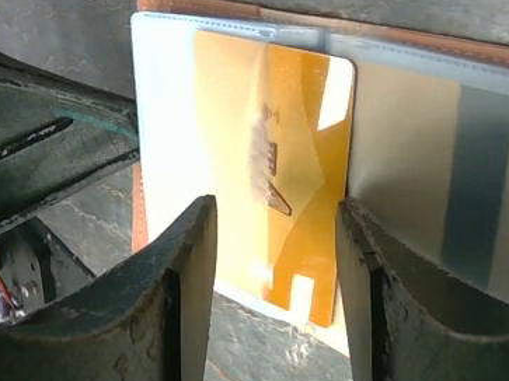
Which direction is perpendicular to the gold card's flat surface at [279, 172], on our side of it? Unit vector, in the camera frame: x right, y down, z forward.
x=-0.62, y=0.34, z=-0.71
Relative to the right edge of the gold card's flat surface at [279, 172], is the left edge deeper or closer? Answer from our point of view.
Deeper
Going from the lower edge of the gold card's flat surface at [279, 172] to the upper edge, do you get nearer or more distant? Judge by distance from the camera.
Nearer
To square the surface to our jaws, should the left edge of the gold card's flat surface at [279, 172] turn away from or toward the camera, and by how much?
Turn it 36 deg toward the camera
